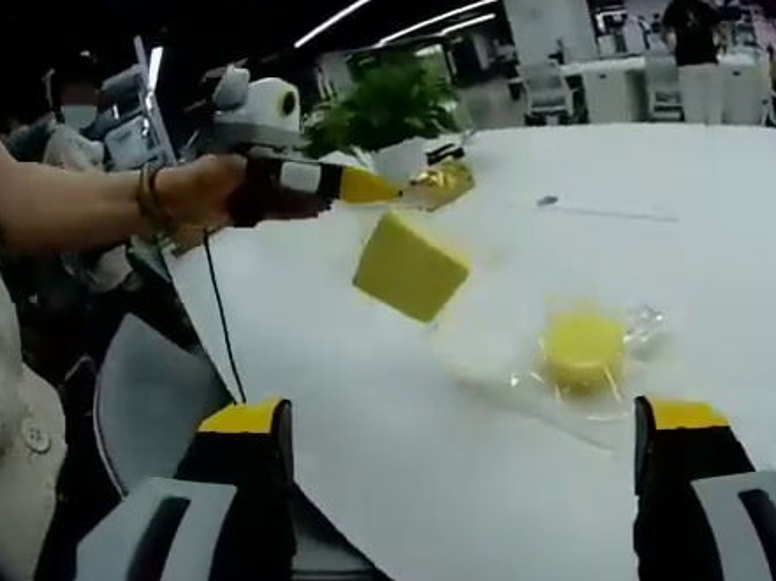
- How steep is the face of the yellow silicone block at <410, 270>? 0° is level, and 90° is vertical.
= 76°
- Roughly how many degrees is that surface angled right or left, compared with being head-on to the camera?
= left by 6°
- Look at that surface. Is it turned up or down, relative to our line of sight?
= down
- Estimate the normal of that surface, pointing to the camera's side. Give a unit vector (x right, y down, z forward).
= (-0.16, 0.36, -0.92)
